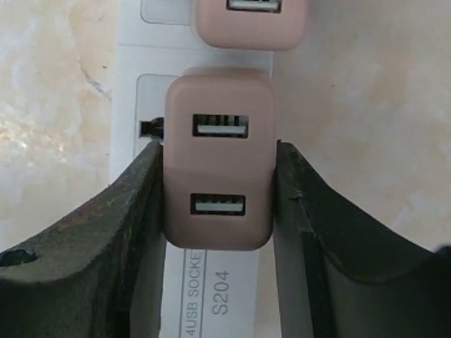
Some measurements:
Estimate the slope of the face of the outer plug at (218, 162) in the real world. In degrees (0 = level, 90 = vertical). 5°
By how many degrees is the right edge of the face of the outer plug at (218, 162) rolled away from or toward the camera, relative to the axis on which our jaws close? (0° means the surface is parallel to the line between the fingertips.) 1° away
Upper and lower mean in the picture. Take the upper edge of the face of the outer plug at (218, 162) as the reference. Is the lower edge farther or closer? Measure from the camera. farther
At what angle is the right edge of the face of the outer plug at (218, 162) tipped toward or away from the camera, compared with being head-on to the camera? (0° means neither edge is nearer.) 1° toward
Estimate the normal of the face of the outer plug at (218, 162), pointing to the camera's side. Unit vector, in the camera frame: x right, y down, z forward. x=0.00, y=0.22, z=-0.98
